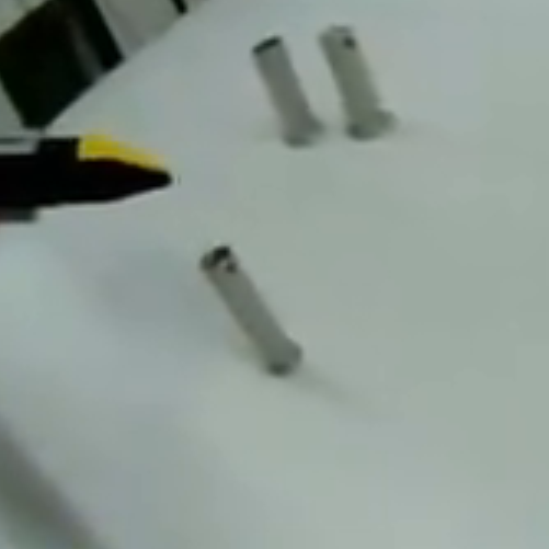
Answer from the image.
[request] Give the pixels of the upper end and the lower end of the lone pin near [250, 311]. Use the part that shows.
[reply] [210, 250] and [292, 371]
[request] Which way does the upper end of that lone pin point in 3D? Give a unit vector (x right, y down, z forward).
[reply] (-0.42, -0.68, -0.59)
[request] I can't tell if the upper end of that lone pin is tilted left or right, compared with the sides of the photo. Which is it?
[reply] Left.
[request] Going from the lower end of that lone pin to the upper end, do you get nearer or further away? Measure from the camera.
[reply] Nearer.
